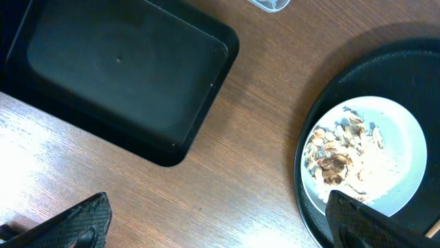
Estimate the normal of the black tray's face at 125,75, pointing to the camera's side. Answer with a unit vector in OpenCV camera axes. x=0.07, y=0.12, z=-0.99
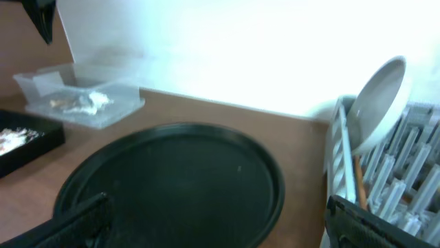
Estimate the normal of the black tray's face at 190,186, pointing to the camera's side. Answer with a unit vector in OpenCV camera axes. x=-0.01, y=-0.88, z=-0.48
